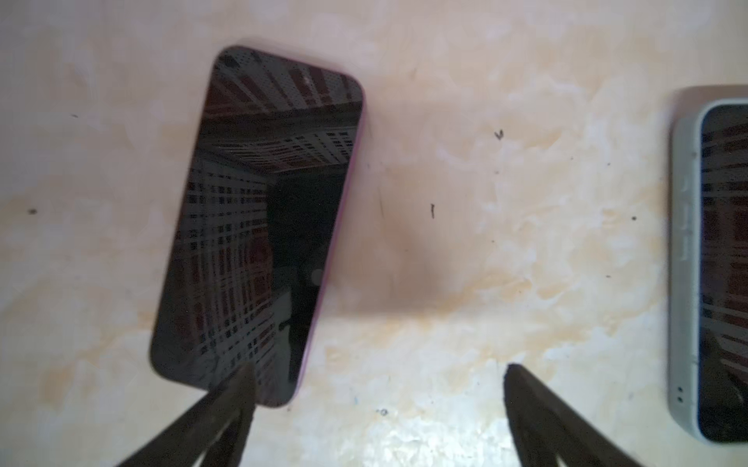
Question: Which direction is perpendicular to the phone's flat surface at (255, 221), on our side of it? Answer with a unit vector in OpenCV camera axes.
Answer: (-0.03, 0.02, -1.00)

